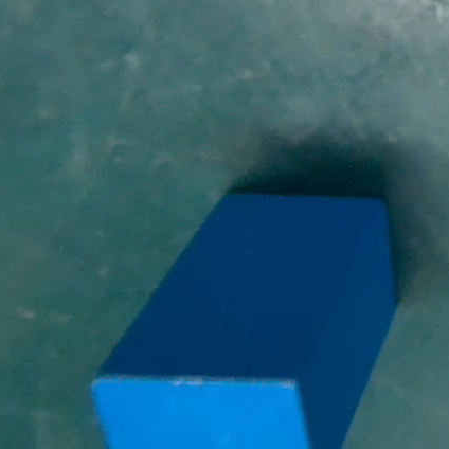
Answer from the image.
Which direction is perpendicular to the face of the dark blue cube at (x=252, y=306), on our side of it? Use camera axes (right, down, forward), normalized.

(-0.22, -0.67, -0.71)

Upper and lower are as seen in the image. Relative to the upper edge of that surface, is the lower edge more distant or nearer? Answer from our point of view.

nearer

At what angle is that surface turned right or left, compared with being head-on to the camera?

15 degrees left

